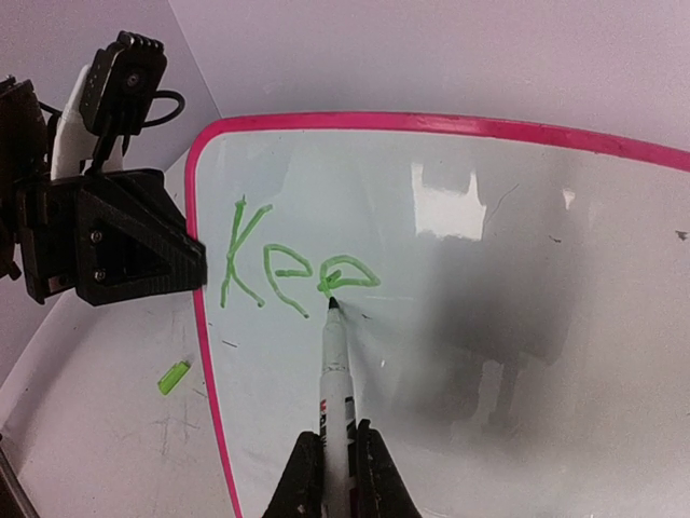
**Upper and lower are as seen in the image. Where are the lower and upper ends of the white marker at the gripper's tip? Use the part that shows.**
<342, 517> and <333, 297>

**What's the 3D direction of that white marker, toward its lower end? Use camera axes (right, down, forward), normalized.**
(0.05, 0.43, -0.90)

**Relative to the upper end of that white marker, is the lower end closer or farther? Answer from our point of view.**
Closer

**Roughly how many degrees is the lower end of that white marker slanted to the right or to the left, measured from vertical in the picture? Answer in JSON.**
{"direction": "right", "degrees": 2}

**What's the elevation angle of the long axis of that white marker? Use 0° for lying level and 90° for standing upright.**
24°

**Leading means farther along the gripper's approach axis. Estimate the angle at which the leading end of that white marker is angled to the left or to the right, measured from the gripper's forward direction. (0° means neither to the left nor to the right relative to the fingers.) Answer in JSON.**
{"direction": "left", "degrees": 1}

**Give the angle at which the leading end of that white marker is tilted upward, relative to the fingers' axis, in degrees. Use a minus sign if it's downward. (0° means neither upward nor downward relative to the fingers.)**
-1

